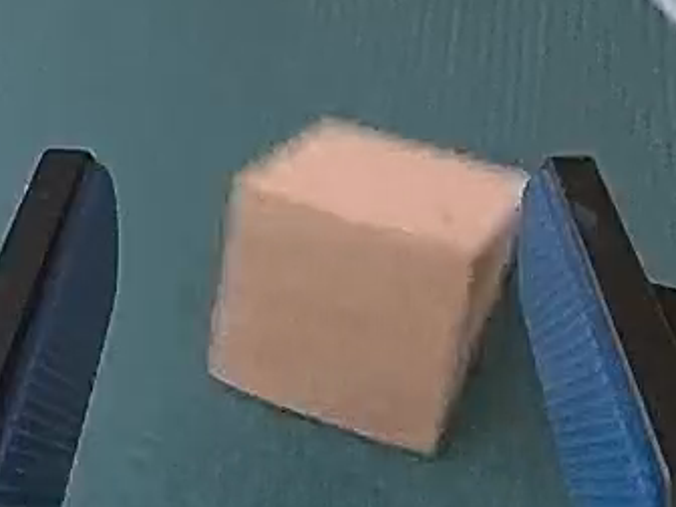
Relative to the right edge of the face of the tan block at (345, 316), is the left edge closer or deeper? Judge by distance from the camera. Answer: Deeper
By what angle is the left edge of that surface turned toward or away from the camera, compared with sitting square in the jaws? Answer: Away by 25°
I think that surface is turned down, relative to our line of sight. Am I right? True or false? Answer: True
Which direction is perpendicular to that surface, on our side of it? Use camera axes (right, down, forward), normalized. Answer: x=-0.39, y=0.37, z=-0.84
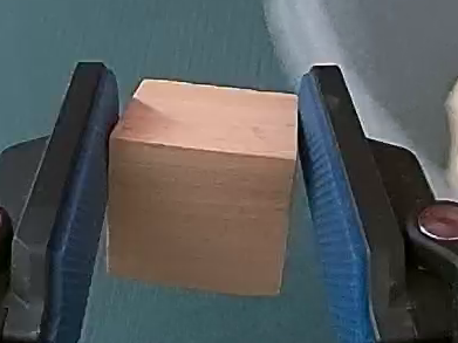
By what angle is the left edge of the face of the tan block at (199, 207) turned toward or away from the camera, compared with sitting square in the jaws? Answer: Away by 8°
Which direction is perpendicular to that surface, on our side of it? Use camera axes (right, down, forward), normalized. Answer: x=-0.10, y=0.53, z=-0.85
